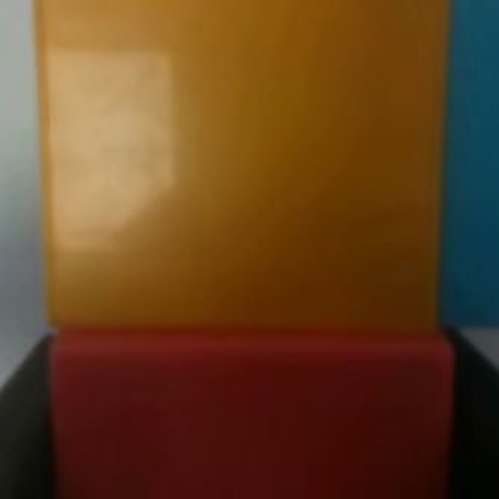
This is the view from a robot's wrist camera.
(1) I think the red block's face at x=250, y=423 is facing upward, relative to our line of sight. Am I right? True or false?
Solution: False.
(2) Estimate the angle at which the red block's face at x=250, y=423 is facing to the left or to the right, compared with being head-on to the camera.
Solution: 2 degrees to the right.
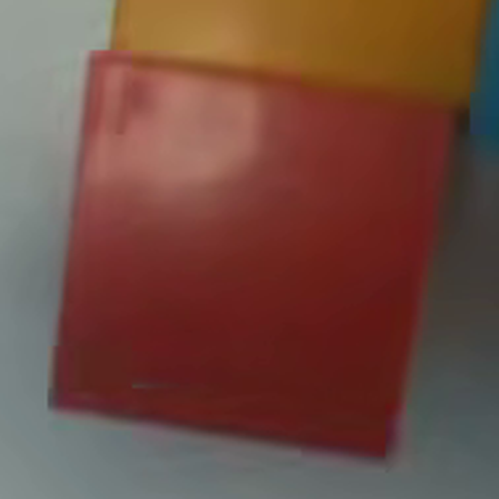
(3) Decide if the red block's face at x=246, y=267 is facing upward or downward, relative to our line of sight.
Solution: Downward.
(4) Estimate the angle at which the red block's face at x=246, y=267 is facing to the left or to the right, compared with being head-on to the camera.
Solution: 3 degrees to the left.
